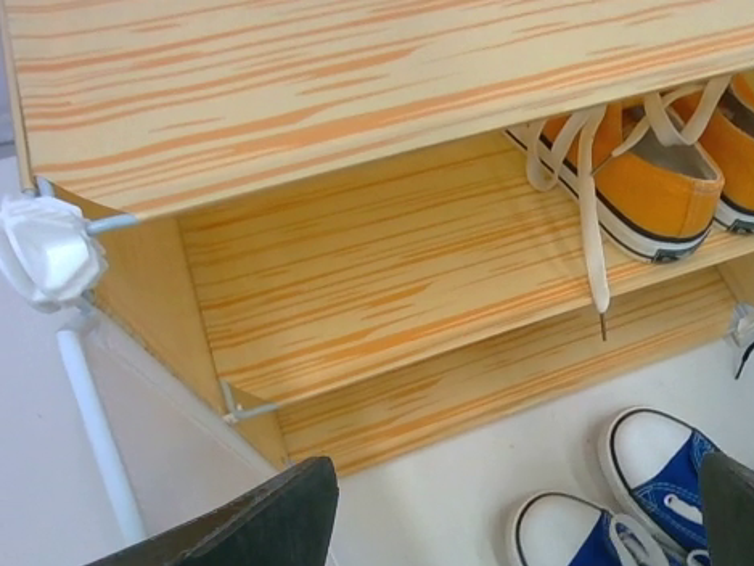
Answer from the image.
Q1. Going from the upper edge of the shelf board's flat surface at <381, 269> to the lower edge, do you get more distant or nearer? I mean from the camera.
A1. nearer

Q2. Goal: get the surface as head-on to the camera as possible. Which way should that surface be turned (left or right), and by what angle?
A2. turn it 7 degrees right

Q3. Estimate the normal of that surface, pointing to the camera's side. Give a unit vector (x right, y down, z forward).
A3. x=-0.11, y=-0.54, z=-0.83

